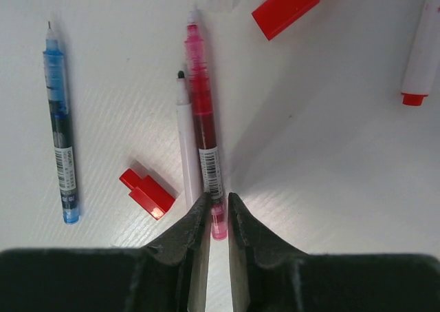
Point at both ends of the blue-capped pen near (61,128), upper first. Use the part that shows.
(48,22) and (72,223)
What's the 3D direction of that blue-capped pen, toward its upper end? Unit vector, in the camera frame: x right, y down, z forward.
x=0.14, y=-0.91, z=-0.40
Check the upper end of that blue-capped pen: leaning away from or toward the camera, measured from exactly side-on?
toward
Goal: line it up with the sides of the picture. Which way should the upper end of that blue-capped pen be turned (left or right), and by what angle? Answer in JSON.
{"turn": "right", "degrees": 7}
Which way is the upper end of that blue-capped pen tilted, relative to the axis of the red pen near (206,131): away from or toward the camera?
toward
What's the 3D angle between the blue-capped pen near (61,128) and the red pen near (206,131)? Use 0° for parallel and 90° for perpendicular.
15 deg
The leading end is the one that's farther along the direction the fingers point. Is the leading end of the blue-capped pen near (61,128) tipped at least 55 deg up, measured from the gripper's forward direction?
yep
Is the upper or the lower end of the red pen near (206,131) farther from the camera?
the lower end
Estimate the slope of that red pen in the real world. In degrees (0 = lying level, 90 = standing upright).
3 deg
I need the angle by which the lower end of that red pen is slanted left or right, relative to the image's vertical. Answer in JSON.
{"direction": "right", "degrees": 8}
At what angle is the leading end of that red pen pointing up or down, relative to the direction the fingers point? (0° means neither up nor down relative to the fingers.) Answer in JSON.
{"direction": "up", "degrees": 59}
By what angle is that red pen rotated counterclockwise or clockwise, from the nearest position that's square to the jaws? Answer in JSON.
{"direction": "counterclockwise", "degrees": 8}
